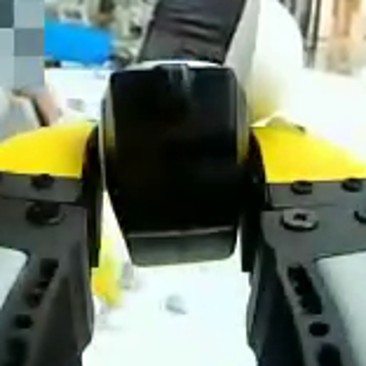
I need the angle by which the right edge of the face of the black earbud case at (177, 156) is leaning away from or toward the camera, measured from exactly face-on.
2 degrees toward the camera.
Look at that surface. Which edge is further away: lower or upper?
The lower edge.
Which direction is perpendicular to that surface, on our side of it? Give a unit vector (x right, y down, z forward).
(-0.02, 0.32, -0.95)
